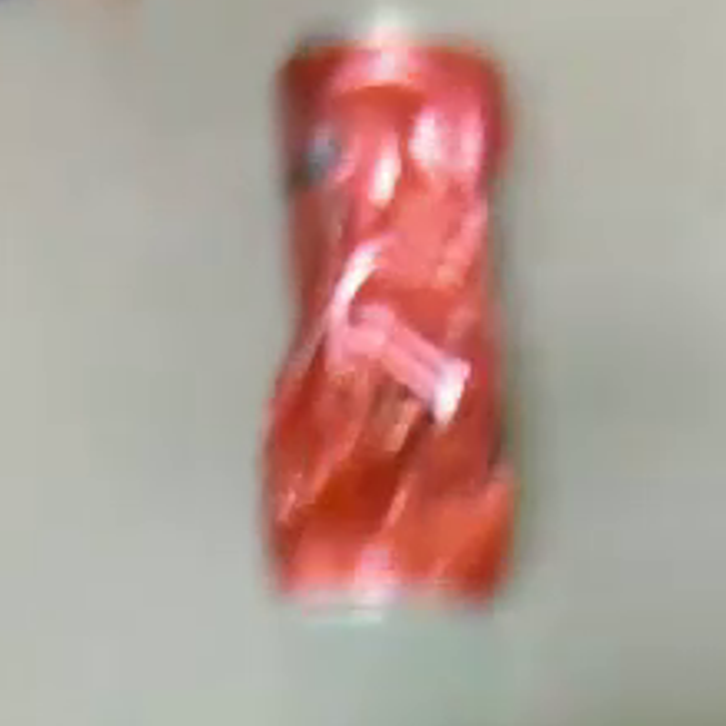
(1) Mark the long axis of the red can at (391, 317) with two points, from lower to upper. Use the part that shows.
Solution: (384, 605) and (396, 31)
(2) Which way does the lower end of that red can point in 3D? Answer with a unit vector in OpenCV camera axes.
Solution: x=-0.02, y=0.99, z=-0.10
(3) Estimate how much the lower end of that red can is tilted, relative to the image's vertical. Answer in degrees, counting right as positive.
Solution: -1
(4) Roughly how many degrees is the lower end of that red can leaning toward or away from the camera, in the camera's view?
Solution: 9 degrees toward the camera
